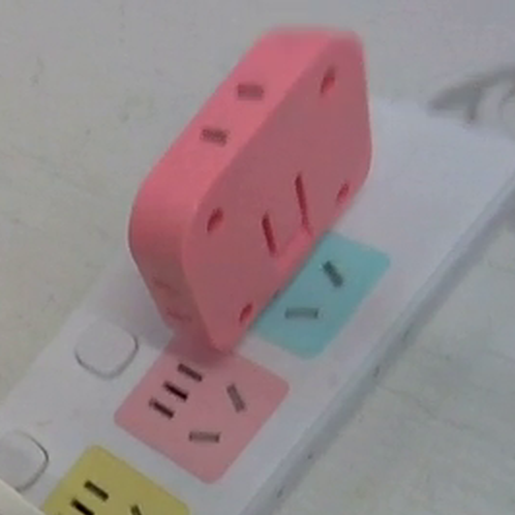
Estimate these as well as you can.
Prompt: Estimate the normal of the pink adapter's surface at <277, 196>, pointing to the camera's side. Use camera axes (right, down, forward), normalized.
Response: [0.82, 0.31, -0.49]

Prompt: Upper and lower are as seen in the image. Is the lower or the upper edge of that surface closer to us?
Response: the upper edge

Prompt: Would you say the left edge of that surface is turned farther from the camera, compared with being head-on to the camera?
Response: no

